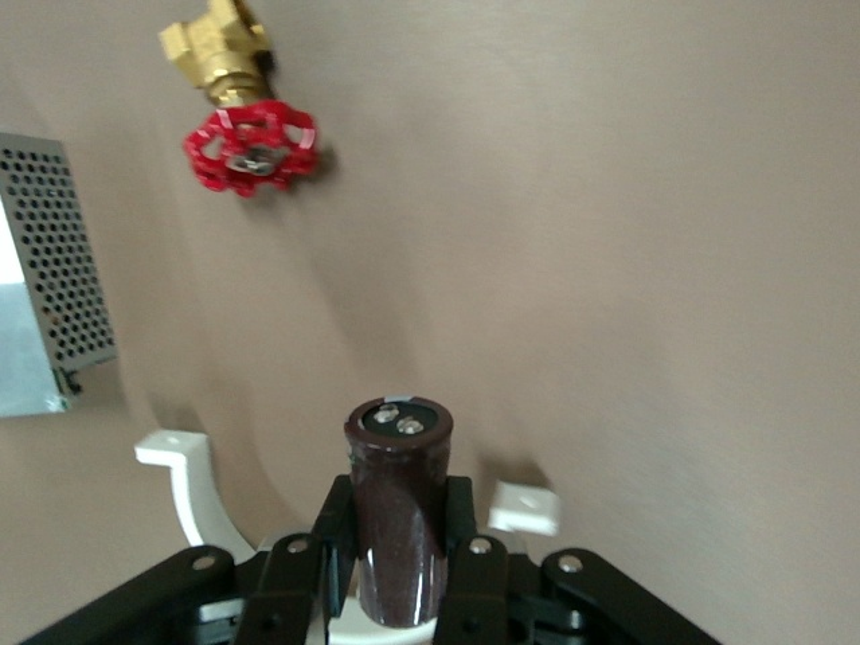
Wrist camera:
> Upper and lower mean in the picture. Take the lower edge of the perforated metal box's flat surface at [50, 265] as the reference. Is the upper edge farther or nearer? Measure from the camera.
Farther.
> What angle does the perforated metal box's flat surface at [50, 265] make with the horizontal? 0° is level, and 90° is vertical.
89°.
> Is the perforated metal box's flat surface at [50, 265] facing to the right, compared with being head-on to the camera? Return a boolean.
True
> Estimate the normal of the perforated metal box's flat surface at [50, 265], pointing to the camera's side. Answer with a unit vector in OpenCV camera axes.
x=0.97, y=-0.13, z=-0.19
